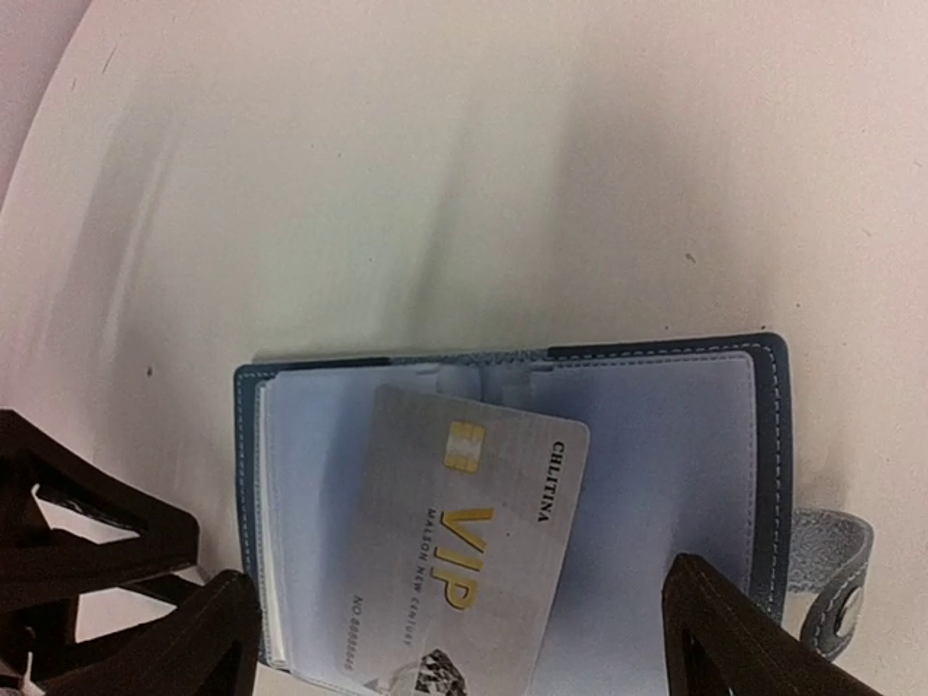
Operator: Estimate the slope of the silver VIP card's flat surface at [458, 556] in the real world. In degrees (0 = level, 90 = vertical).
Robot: 1 degree
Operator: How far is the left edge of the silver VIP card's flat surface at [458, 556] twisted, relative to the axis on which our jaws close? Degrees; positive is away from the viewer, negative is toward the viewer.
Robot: 22
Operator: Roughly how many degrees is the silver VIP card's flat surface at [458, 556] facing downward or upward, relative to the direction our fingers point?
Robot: 35 degrees upward
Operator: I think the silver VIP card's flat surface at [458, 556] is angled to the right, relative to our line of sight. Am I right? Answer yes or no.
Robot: no
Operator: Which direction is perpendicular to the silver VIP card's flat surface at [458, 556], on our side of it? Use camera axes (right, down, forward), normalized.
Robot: (-0.35, -0.14, -0.93)
